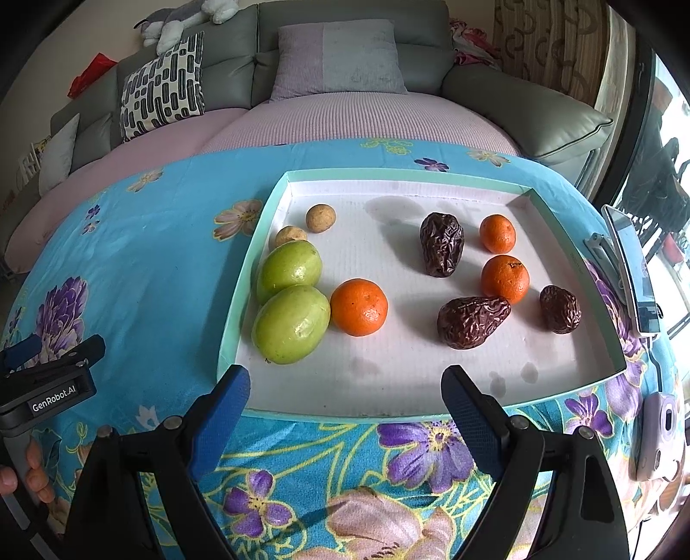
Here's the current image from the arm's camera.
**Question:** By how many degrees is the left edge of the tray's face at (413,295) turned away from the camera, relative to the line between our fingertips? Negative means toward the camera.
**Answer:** 2

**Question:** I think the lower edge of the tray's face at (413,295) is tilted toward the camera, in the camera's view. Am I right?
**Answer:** Yes.

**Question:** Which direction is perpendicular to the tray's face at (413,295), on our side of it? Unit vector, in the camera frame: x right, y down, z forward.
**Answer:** (-0.03, -0.62, -0.78)

